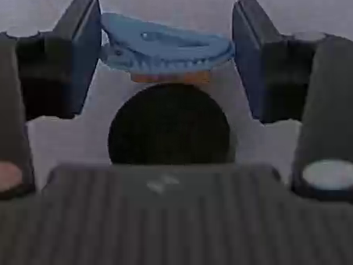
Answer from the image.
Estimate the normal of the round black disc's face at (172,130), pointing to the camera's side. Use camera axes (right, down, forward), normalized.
x=-0.21, y=-0.29, z=-0.93
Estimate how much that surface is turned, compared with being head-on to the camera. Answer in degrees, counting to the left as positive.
13
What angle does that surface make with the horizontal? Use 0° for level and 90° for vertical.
2°
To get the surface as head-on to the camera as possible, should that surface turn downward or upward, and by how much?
turn it 18° downward
